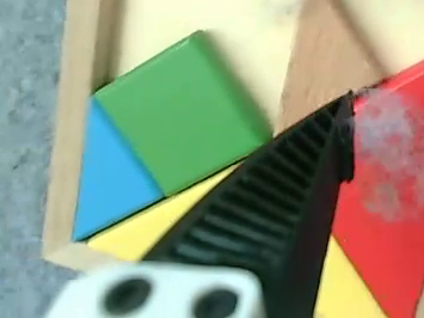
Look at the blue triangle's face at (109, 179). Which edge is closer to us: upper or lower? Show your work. Normal (right, down, forward): x=-0.40, y=0.44, z=-0.80
Result: Upper.
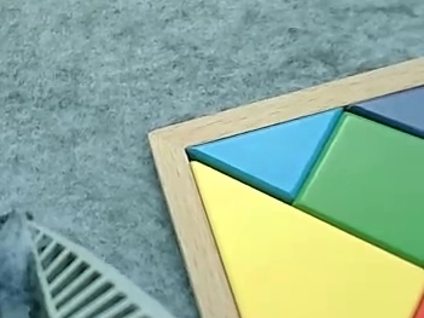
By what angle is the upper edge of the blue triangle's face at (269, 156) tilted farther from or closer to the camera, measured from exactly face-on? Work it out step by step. Normal (right, down, forward): x=0.01, y=-0.42, z=-0.91
Result: 25 degrees farther.
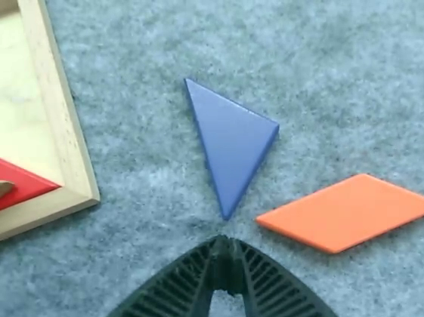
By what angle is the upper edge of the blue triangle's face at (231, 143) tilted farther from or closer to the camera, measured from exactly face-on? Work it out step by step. Normal (right, down, forward): x=-0.11, y=-0.31, z=-0.95
Result: 20 degrees farther.
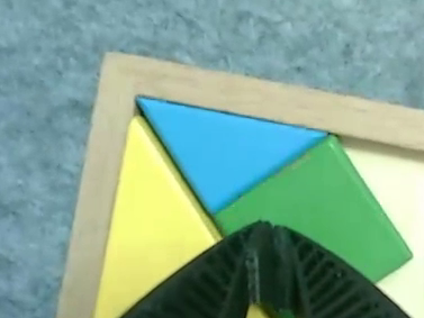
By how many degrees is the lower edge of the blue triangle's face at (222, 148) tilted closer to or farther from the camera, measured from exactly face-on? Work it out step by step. Normal (right, down, forward): x=-0.26, y=0.02, z=-0.97
Result: 0 degrees.
